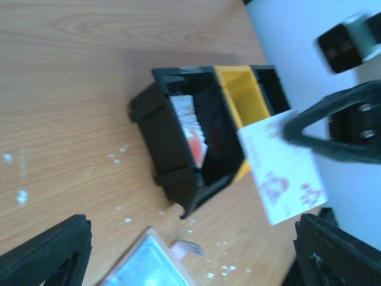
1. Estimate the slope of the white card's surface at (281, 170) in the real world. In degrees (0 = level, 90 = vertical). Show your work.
Normal (right, down, forward): (0.00, -0.18, -0.98)
Up: (0.68, -0.27, -0.68)
Result: 44 degrees
